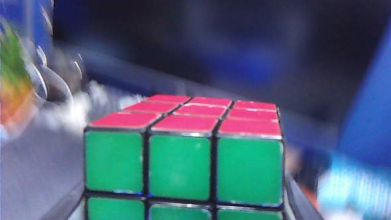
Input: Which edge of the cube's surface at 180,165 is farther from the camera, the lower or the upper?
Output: The lower edge
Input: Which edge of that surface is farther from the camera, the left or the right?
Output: The left edge
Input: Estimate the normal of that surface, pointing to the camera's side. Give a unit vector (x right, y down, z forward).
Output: x=-0.20, y=0.27, z=-0.94
